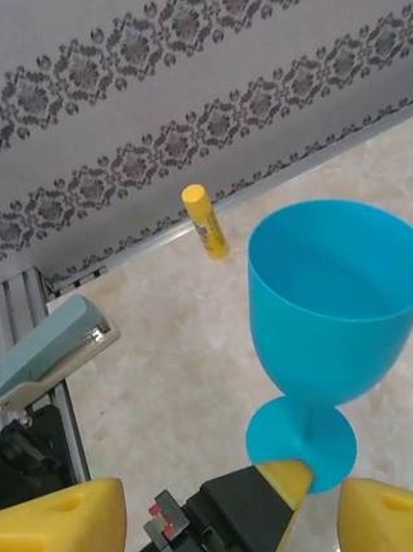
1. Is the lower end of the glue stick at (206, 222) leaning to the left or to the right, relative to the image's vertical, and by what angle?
24 deg right
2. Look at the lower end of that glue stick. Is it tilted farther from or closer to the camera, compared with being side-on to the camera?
Farther
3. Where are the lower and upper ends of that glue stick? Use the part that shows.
(222, 257) and (189, 185)
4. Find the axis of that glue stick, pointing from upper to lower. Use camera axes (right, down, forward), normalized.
[0.29, 0.56, 0.77]
